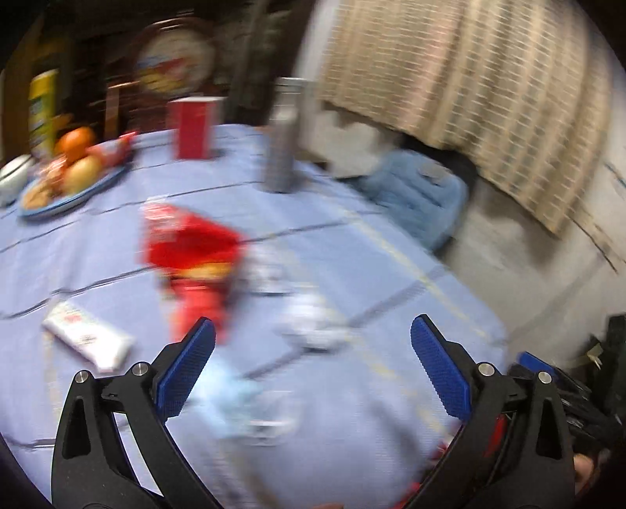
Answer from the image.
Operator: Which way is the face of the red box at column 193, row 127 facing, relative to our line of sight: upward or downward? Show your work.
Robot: Normal (right, down, forward): [0.20, 0.66, -0.72]
Result: Downward
